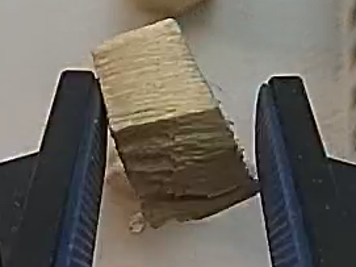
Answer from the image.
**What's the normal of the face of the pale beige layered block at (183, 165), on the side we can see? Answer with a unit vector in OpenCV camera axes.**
x=0.04, y=0.65, z=-0.76

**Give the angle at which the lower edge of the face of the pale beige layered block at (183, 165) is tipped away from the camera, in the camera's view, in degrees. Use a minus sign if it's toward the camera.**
43

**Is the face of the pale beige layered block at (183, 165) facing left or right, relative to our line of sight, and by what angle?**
4 deg right

